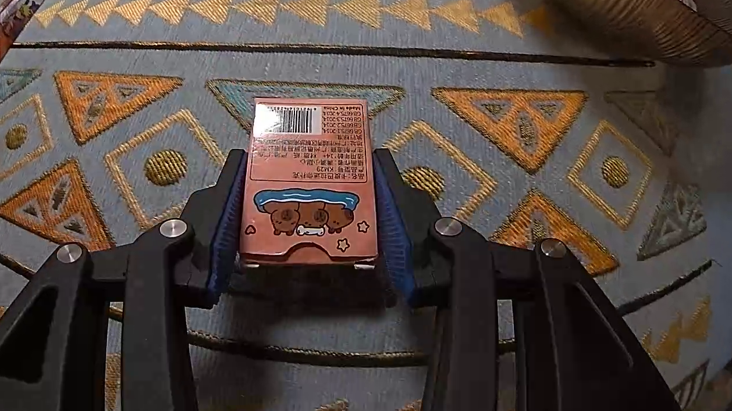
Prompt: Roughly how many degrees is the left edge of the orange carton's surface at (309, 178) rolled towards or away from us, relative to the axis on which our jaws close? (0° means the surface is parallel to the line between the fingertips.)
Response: 2 degrees away

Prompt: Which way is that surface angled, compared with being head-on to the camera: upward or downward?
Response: up

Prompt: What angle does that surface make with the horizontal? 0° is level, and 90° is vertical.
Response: 2 degrees

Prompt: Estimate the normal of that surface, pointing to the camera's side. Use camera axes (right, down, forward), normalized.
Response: (0.12, -0.26, -0.96)

